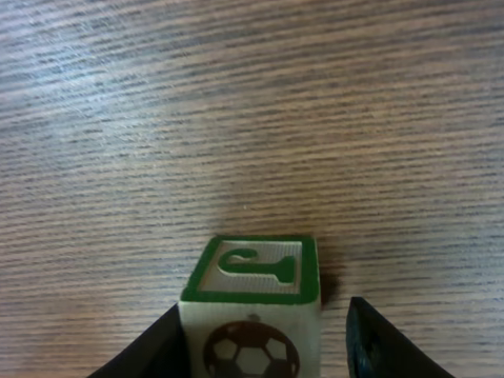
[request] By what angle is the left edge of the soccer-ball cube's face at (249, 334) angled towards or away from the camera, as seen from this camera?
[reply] away by 10 degrees
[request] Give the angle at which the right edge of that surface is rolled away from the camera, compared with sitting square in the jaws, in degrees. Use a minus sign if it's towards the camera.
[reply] -4
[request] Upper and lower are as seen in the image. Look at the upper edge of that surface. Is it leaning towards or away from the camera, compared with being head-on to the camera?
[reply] towards
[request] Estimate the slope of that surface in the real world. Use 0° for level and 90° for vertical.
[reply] 4 degrees
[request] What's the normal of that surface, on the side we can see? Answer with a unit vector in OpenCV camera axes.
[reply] (-0.14, 0.27, -0.95)
